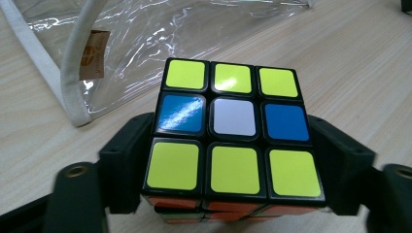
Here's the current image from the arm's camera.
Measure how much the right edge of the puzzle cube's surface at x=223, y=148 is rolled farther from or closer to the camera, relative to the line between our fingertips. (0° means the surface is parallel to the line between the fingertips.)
4 degrees farther from the camera
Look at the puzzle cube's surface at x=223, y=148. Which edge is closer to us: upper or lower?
The lower edge
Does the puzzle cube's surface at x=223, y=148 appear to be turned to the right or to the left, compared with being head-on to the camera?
To the right
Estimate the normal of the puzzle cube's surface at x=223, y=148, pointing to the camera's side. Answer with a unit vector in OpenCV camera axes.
[0.08, -0.50, -0.86]
